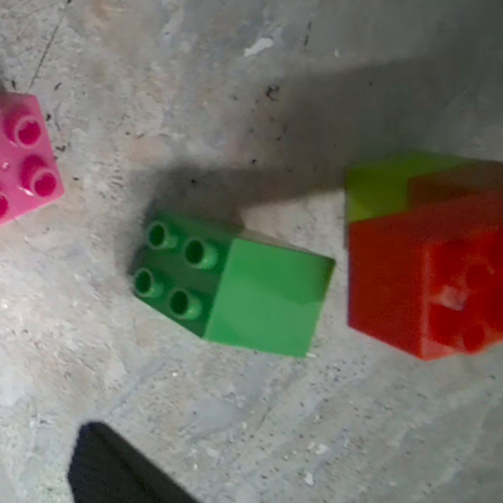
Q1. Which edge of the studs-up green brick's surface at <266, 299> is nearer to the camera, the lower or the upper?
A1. upper

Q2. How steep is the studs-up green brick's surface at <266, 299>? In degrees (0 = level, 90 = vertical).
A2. 2 degrees

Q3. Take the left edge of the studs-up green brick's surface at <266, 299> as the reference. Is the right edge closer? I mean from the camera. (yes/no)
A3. no

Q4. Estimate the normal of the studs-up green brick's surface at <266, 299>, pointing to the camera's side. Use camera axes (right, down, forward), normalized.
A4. [0.68, 0.29, -0.67]

